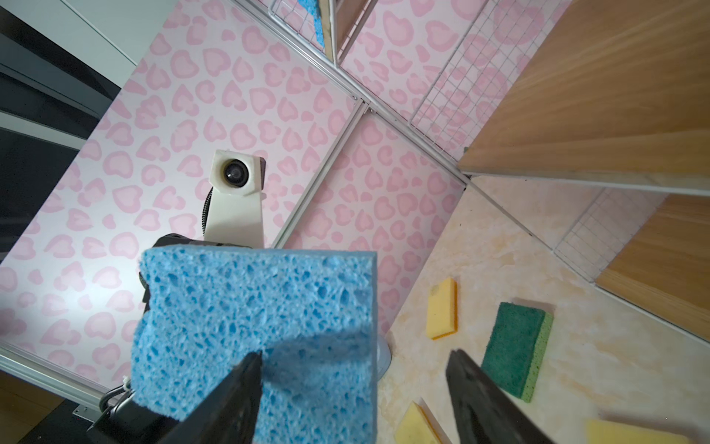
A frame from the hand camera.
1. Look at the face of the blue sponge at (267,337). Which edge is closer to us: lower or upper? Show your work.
Normal (right, down, forward): [-0.23, 0.08, -0.97]
Result: Upper.
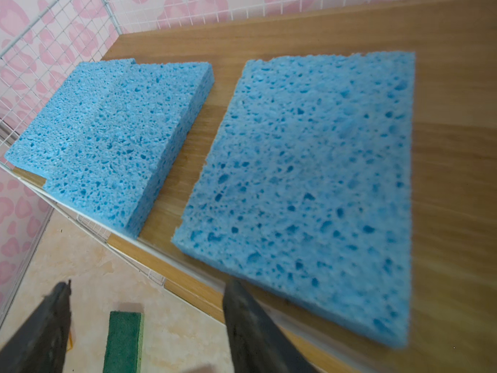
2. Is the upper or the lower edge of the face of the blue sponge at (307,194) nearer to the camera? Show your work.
Normal (right, down, forward): [-0.08, -0.50, -0.86]
Result: Lower.
